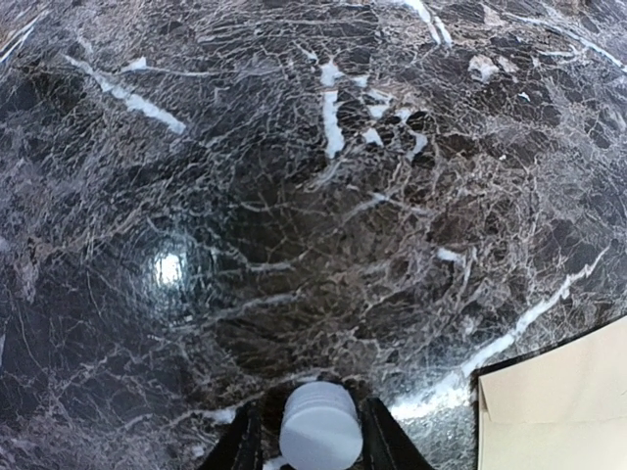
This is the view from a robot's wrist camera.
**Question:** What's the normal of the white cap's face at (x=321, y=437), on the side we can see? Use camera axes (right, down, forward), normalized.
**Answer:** x=-0.01, y=-0.13, z=-0.99

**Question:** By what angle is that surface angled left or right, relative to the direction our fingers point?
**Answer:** Left by 1 deg.

